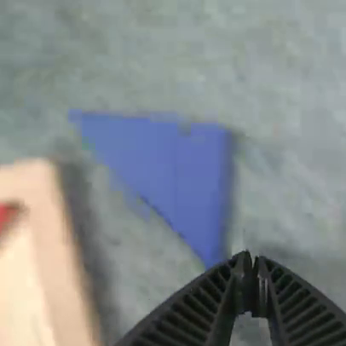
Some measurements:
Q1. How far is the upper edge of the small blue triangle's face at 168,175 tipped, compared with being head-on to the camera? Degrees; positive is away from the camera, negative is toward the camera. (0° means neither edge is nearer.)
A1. 6

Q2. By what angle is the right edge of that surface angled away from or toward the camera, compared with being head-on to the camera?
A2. 4° toward.

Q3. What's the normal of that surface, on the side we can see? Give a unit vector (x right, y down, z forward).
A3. x=-0.05, y=-0.10, z=-0.99

